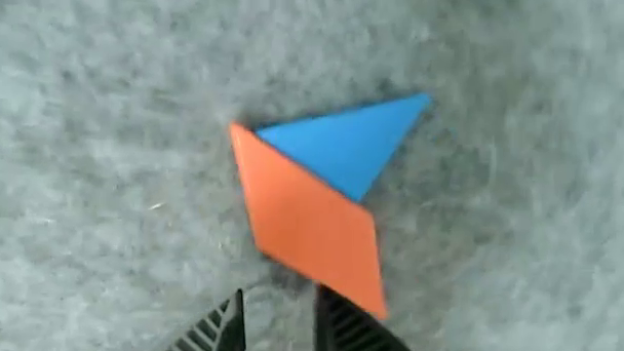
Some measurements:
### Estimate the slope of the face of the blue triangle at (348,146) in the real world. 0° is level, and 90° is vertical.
2 degrees.

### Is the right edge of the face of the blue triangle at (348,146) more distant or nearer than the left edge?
More distant.

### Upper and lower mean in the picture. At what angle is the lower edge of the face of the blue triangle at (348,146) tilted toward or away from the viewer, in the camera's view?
Away by 3 degrees.

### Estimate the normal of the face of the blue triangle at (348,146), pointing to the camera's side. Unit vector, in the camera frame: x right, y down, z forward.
[0.15, 0.11, -0.98]

